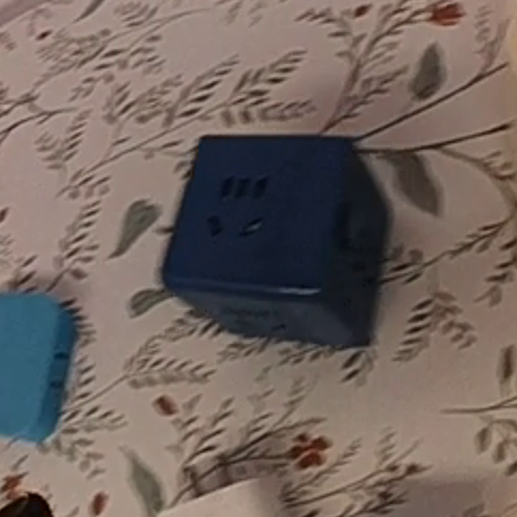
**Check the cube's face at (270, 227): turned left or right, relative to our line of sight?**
left

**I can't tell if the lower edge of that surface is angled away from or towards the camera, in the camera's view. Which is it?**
towards

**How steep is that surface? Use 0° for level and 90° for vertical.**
1 degree

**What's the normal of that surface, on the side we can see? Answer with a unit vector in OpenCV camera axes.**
x=-0.38, y=-0.37, z=-0.85

